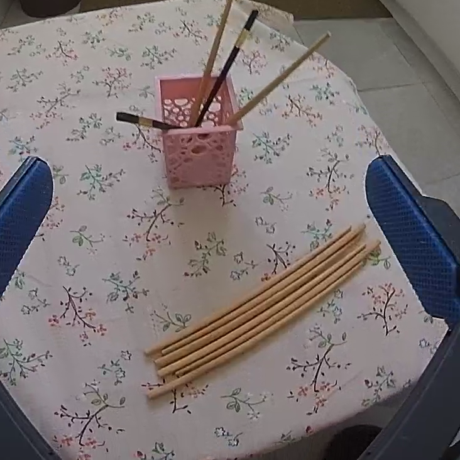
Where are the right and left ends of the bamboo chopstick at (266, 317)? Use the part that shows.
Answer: (365, 245) and (158, 375)
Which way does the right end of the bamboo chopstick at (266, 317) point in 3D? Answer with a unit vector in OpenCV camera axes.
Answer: [0.83, -0.47, 0.30]
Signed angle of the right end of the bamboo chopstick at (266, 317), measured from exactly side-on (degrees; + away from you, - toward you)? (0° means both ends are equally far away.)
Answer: 17
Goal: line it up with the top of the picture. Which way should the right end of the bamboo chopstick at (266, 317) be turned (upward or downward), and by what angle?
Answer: Turn it down by 32 degrees
